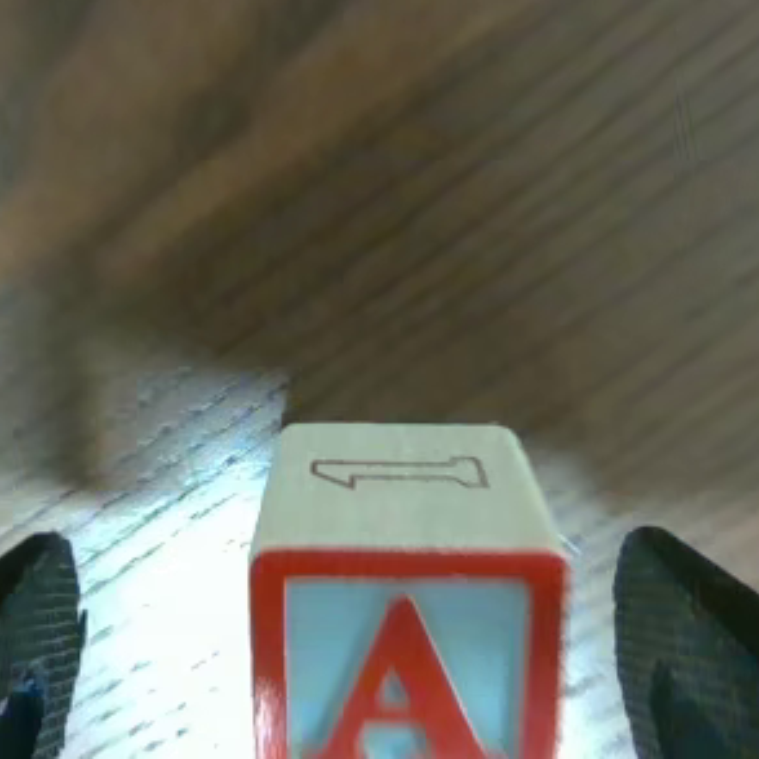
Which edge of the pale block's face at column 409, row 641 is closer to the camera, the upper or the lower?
the upper edge
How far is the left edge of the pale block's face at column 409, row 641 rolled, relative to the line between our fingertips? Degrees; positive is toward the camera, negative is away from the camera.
-1
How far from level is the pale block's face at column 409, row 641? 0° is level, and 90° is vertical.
2°
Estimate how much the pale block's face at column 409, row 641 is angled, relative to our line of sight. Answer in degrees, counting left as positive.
-4
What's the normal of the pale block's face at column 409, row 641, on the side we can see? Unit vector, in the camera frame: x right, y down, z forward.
x=0.03, y=0.29, z=-0.96
